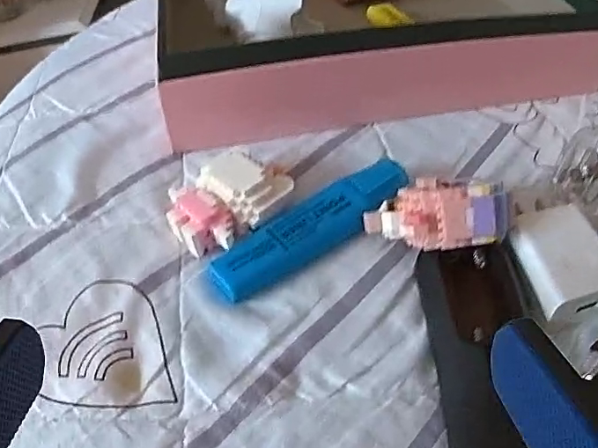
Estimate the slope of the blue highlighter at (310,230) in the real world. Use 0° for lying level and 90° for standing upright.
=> 3 deg
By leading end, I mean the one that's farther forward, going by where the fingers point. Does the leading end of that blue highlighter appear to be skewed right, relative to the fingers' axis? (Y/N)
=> Y
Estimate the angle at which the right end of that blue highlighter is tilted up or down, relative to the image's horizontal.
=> 34 deg up
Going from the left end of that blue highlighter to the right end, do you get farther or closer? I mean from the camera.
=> farther
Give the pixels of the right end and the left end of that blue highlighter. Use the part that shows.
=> (402,167) and (217,292)
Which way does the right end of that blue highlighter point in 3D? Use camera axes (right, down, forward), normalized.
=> x=0.77, y=-0.51, z=0.38
